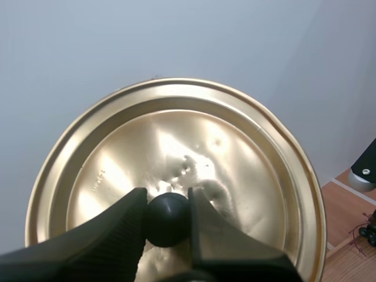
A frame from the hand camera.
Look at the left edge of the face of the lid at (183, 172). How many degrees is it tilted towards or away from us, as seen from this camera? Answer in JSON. {"direction": "away", "degrees": 5}
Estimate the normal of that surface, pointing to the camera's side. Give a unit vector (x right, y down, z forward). [-0.07, -0.20, -0.98]
